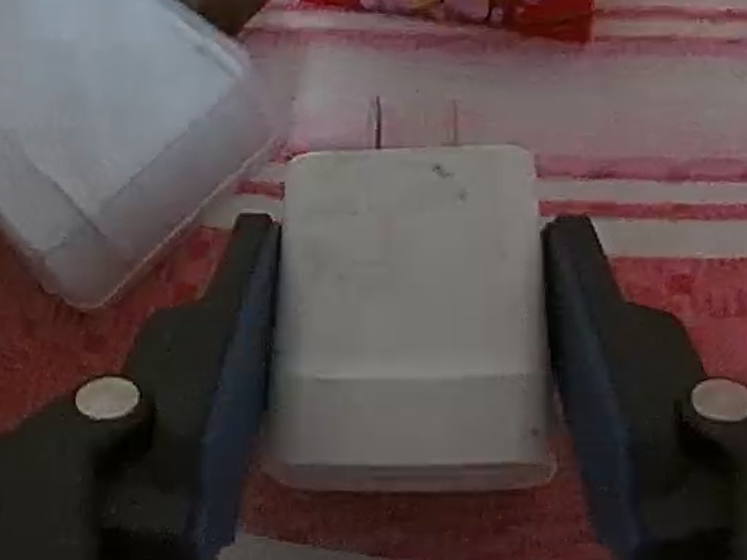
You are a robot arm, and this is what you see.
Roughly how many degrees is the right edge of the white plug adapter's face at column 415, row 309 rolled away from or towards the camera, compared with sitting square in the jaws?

5 degrees towards the camera

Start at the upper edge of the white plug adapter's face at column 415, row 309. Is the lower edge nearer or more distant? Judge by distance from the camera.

Nearer

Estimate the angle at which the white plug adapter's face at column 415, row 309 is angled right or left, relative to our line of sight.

4 degrees left

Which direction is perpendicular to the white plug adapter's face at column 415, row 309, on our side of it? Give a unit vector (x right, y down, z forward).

[-0.11, -0.40, -0.91]

